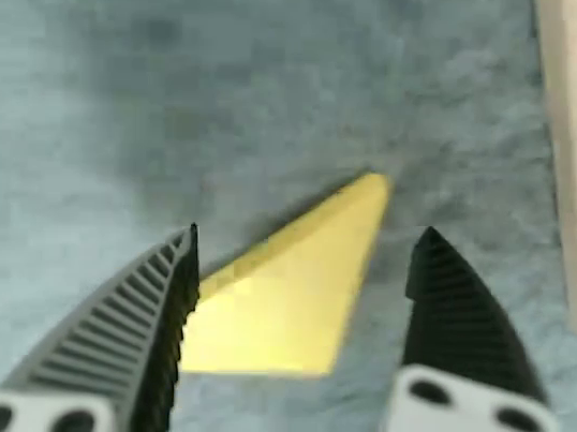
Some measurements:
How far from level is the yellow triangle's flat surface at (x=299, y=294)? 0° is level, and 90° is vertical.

3 deg

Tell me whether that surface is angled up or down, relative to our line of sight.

Down

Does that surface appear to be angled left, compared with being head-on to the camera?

Nope

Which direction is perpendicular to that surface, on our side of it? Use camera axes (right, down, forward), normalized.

(0.15, 0.56, -0.81)

